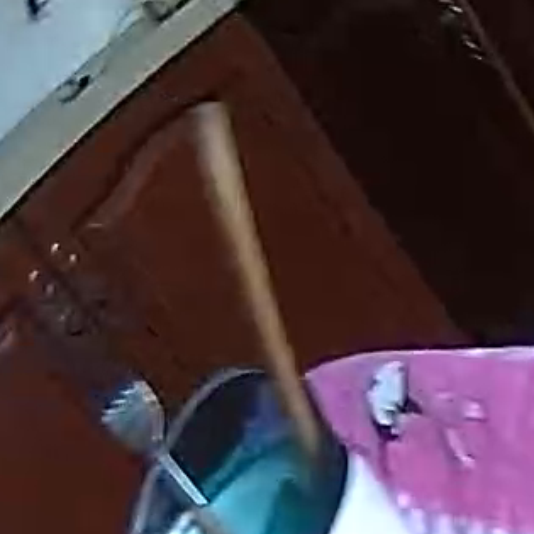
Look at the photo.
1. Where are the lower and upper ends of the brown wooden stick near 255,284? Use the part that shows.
318,463 and 205,101
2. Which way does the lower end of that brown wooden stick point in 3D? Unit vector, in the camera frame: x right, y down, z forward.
x=0.31, y=0.89, z=0.34
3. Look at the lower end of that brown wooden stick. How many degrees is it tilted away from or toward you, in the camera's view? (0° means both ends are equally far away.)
21 degrees away from me
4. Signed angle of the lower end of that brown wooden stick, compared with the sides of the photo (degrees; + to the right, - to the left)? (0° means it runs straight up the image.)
17
